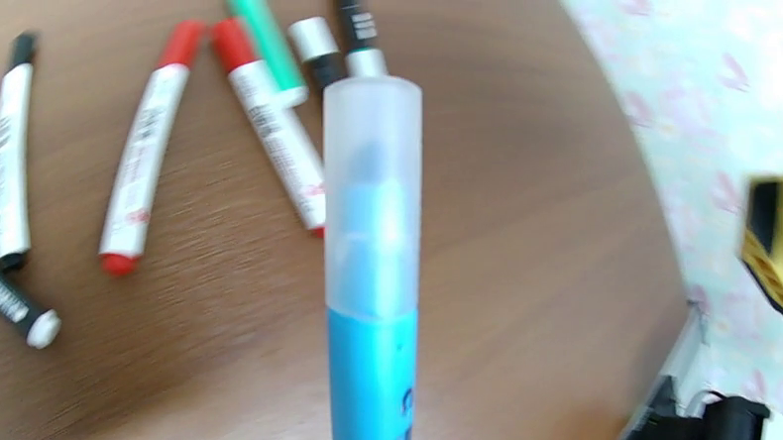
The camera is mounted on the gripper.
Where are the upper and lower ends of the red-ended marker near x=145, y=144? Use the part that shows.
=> x=192, y=20 and x=117, y=275
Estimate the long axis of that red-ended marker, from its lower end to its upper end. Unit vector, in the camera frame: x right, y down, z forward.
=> x=0.03, y=-0.94, z=0.35
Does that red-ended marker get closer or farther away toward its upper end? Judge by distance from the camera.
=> farther away
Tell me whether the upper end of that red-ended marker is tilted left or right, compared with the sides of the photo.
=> right
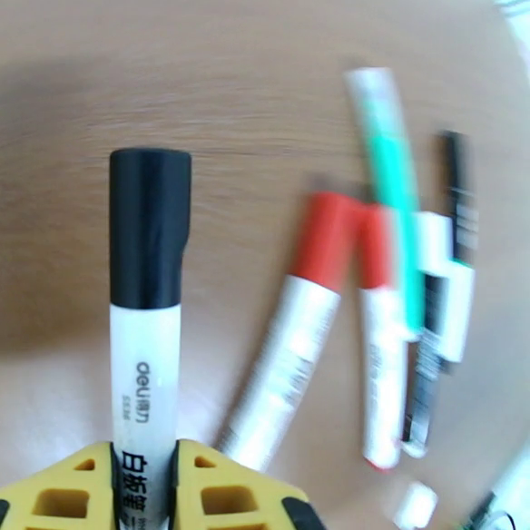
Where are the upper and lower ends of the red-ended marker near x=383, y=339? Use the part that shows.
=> x=366, y=205 and x=379, y=471
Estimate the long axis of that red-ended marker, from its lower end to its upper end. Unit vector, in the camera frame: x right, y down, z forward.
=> x=-0.21, y=-0.96, z=-0.19
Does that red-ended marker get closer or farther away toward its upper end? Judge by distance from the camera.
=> closer
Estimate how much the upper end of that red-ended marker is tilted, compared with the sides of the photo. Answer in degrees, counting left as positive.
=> 3
